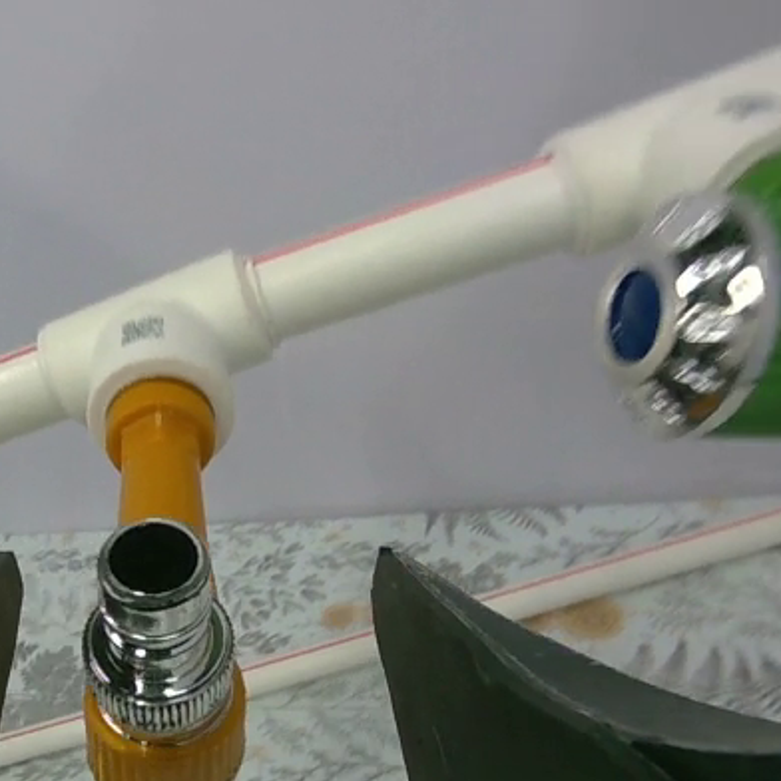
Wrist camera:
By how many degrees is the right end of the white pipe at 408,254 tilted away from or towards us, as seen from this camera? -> Away from us by 7 degrees.
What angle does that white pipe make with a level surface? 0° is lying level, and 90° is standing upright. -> 0 degrees.
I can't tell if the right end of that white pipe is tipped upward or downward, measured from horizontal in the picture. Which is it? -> Upward.
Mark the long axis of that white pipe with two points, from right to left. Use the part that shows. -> 570,199 and 263,304
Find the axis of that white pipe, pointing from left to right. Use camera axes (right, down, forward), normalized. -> x=0.95, y=-0.29, z=0.05
